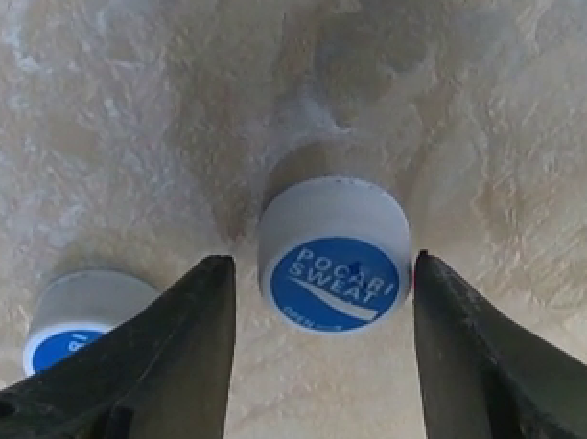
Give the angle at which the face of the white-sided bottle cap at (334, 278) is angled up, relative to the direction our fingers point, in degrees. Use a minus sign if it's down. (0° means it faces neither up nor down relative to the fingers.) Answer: 19
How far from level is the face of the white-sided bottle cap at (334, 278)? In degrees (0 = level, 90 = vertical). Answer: 5 degrees
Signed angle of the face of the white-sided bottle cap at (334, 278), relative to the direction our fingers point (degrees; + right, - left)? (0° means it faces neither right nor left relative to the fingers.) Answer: 2
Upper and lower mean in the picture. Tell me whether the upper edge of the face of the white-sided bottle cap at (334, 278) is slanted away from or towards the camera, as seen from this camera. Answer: towards
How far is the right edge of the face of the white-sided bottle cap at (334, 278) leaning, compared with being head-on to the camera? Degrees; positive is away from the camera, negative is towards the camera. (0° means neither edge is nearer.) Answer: 3
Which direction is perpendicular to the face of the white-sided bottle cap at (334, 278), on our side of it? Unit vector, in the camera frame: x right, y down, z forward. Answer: (0.00, 0.56, -0.83)
